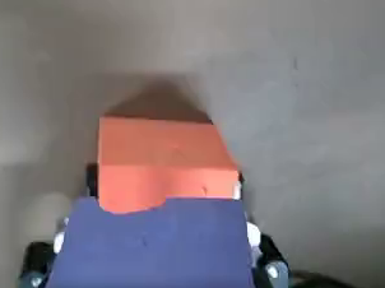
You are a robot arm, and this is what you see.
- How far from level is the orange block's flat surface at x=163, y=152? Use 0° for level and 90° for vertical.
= 85 degrees
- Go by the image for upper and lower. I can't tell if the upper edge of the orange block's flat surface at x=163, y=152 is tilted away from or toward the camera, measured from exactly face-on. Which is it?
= away from the camera
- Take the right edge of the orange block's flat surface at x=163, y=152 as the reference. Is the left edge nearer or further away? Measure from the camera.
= nearer
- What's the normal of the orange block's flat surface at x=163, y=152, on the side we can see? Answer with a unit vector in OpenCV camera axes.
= (0.10, -0.96, -0.28)
